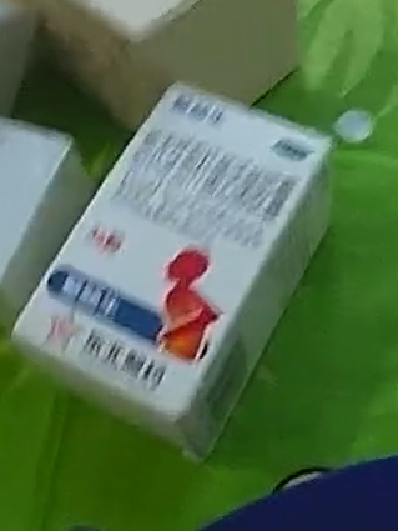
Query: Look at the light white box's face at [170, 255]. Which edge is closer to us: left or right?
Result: the right edge
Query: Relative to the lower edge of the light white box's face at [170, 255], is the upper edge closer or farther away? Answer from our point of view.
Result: farther away
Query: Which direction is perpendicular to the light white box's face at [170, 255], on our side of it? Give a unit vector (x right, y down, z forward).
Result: (-0.14, -0.42, -0.90)
